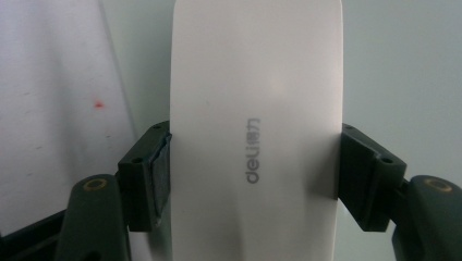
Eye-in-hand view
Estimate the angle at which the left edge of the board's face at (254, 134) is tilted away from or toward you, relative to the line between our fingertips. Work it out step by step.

Normal (right, down, forward): [-0.02, 0.03, -1.00]
Line between the fingertips: [1.00, 0.01, 0.01]
Result: Away from me by 2°.

